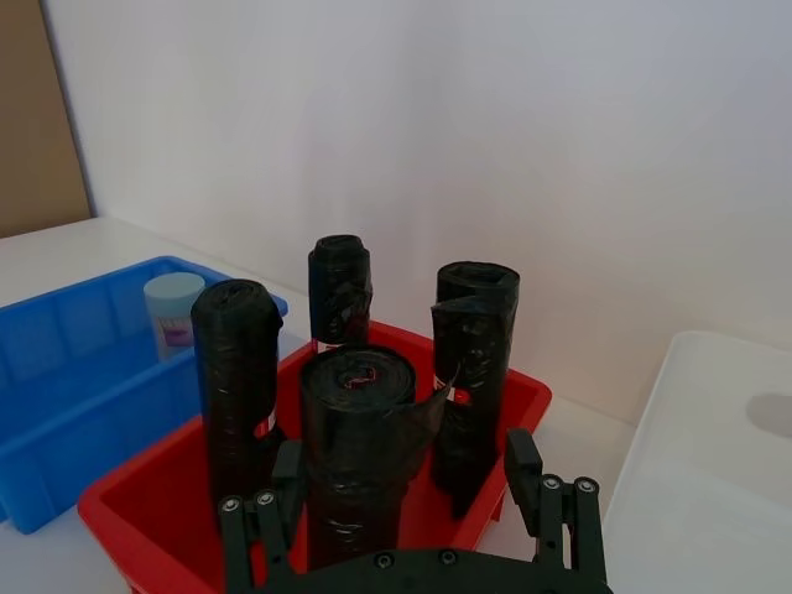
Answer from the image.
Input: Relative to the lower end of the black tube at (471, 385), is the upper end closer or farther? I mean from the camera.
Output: Closer.
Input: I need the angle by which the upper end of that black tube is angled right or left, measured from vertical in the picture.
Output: 5° right.
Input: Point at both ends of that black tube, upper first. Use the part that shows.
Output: (482, 262) and (459, 517)
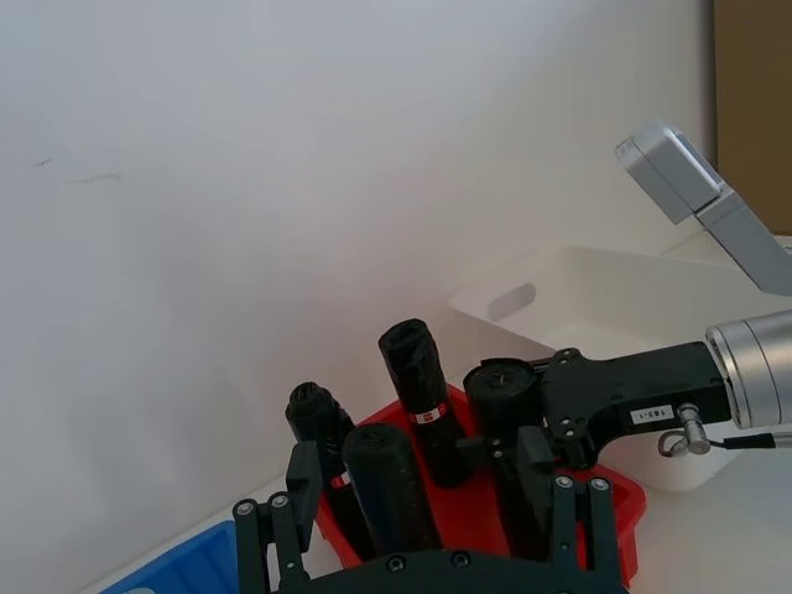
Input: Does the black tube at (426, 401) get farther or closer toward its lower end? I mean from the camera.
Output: Farther.
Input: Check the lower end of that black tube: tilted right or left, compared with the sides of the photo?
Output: Right.
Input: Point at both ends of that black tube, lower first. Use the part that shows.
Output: (456, 485) and (398, 323)
